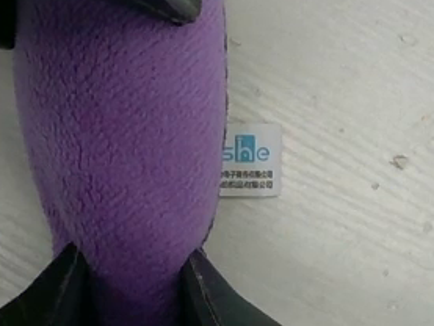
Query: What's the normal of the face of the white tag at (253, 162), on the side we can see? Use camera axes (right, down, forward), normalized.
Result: [0.08, -0.12, -0.99]
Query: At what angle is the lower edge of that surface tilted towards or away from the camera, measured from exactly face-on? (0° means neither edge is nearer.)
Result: Towards the camera by 7 degrees.
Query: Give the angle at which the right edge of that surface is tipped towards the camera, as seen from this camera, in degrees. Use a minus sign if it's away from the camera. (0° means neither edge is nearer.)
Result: -8
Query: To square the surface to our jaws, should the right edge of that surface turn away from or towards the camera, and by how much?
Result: Turn it away from the camera by 3 degrees.
